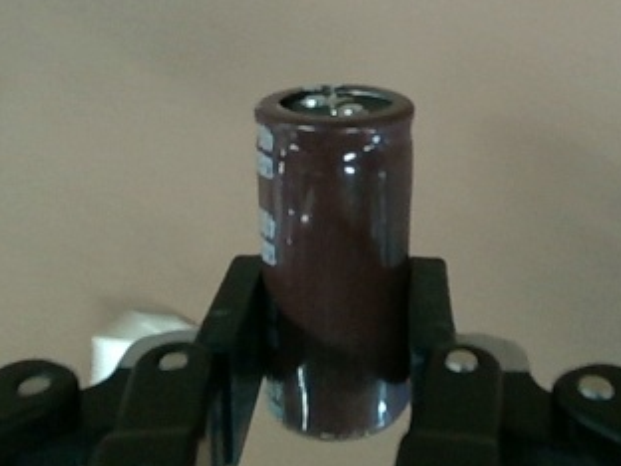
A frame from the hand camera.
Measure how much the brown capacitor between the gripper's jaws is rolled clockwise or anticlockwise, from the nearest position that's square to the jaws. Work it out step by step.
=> Ends: lower (345, 437); upper (327, 87)
Axis, upper to lower (right, down, forward): [0.06, 0.92, 0.39]
Fingers: [0.09, -0.33, 0.94]
Result: Anticlockwise by 1 degree.
